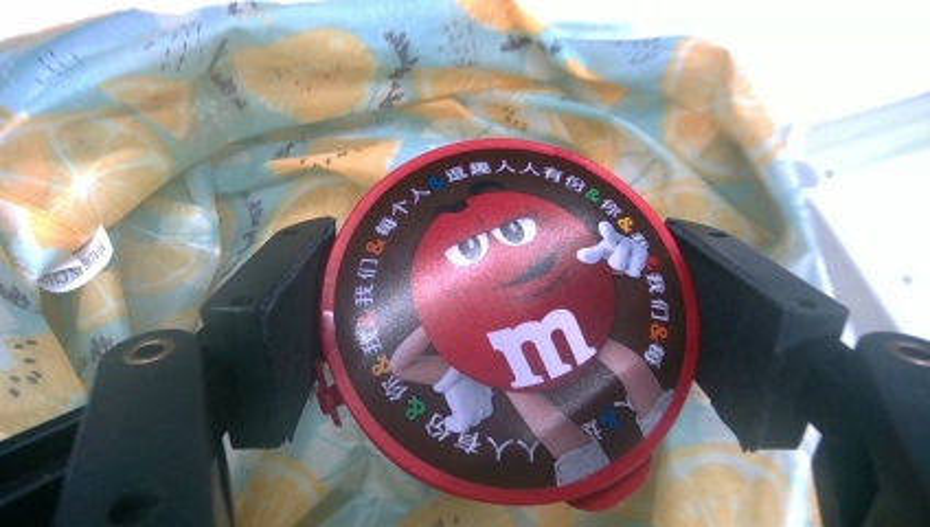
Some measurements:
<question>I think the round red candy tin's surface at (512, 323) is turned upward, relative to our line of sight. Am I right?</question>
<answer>Yes.</answer>
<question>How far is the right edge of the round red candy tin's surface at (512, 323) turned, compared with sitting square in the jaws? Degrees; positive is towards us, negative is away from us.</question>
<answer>-4</answer>
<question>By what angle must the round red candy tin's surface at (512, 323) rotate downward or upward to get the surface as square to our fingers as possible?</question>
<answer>Turn it down by 42°.</answer>
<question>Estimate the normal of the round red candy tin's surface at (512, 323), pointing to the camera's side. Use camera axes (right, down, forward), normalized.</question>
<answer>(0.06, -0.41, -0.91)</answer>
